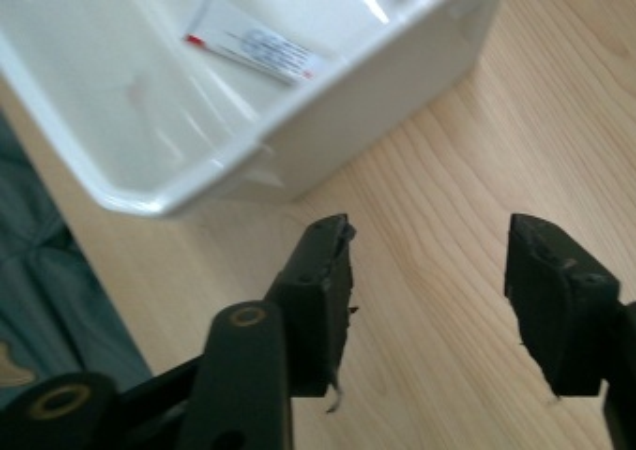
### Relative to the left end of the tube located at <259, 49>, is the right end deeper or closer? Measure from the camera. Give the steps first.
Ends: right <321, 73>; left <189, 21>
Axis, left to right (right, down, forward): (0.87, 0.40, -0.28)
Result: Closer

